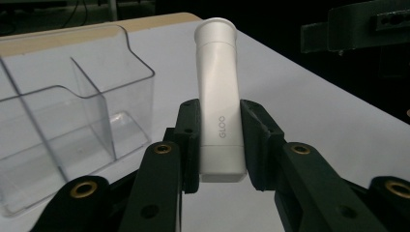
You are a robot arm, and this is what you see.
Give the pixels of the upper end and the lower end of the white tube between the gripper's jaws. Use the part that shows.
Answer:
(x=213, y=17) and (x=225, y=182)
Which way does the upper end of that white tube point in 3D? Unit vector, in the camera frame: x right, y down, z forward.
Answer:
x=-0.05, y=-0.95, z=0.31
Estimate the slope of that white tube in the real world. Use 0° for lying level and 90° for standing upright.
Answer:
26°
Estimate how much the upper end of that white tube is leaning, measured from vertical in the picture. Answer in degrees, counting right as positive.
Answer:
-4
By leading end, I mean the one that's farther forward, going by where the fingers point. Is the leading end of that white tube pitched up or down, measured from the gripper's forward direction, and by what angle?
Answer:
up by 55°
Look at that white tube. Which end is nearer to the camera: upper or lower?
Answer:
lower
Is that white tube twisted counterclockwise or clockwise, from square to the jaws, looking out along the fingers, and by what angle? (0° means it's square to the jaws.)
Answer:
counterclockwise by 3°
